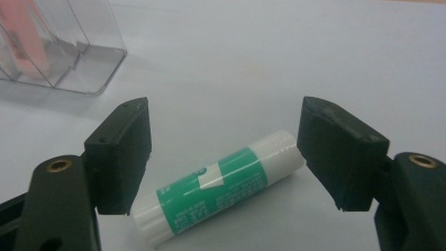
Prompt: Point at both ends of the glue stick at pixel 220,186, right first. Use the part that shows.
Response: 297,144 and 139,229

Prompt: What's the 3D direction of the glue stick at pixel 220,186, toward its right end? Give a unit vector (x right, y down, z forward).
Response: x=0.87, y=-0.40, z=0.29

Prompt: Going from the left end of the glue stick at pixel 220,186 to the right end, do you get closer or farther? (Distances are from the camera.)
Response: farther

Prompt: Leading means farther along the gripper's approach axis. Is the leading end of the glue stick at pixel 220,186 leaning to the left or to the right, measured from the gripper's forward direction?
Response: to the right

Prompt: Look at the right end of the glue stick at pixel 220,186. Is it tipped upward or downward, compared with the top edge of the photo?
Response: upward

